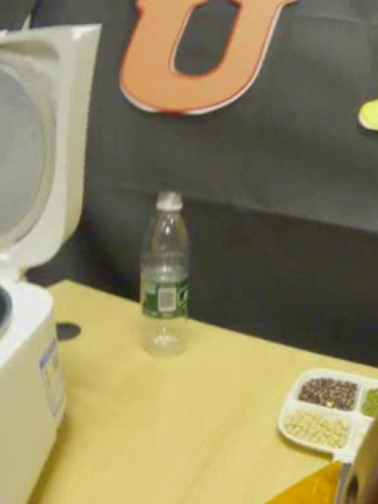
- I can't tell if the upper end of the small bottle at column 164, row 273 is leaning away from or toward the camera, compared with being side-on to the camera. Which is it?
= Toward
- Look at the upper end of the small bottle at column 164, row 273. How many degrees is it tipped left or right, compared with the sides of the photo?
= 1 degree right
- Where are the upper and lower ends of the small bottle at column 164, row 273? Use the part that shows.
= column 169, row 192 and column 165, row 355
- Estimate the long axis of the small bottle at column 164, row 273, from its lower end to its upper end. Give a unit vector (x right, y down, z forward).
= [0.04, -0.98, -0.21]
